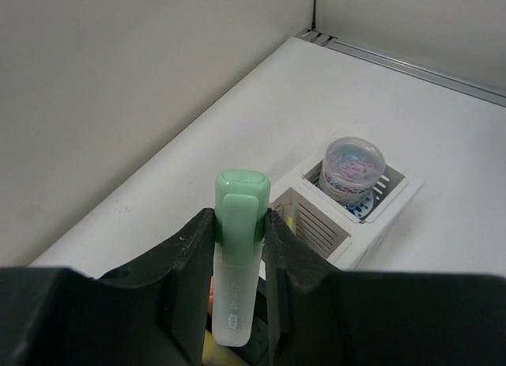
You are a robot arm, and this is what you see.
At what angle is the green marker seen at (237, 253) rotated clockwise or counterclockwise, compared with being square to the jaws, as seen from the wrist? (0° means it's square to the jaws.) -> CW by 6 degrees
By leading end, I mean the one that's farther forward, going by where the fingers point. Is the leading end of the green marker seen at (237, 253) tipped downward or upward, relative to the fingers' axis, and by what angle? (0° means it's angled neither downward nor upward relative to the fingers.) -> up by 69 degrees
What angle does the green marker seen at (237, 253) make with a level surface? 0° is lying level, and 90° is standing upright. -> 63 degrees
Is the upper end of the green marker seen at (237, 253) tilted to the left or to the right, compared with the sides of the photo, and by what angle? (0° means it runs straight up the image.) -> right by 6 degrees
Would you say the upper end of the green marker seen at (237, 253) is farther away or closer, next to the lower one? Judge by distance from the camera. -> closer
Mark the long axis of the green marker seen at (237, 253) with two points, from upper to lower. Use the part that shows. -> (246, 170) and (228, 345)
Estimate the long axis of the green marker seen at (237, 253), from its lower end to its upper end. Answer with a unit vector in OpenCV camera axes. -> [0.10, -0.86, -0.49]
